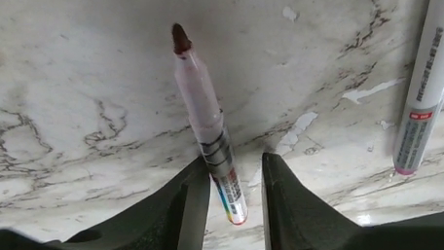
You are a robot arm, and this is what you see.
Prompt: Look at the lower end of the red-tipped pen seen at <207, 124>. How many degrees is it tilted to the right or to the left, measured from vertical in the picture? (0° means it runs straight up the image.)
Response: Right by 18°.

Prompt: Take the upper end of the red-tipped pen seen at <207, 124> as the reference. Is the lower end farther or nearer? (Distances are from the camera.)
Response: Farther.

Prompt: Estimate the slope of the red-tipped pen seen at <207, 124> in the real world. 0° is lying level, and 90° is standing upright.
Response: 3°.

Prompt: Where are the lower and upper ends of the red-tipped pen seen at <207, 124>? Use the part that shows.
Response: <240, 224> and <175, 23>

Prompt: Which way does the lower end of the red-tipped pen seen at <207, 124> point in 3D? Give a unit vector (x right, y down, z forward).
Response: [0.15, 0.55, 0.83]

